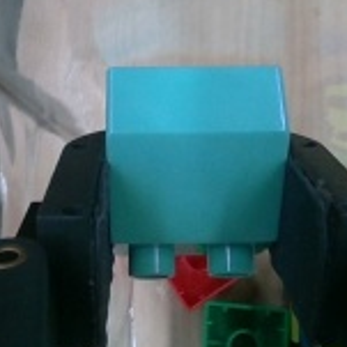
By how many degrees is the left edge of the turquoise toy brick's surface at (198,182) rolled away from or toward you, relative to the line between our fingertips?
Away by 2 degrees
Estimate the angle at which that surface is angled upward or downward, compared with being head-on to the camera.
Down by 14 degrees
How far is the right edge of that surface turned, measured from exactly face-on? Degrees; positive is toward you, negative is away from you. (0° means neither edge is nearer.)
-4
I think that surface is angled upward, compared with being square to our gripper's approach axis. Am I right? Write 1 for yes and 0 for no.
1
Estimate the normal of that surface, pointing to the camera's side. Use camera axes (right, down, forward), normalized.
x=0.02, y=0.23, z=-0.97
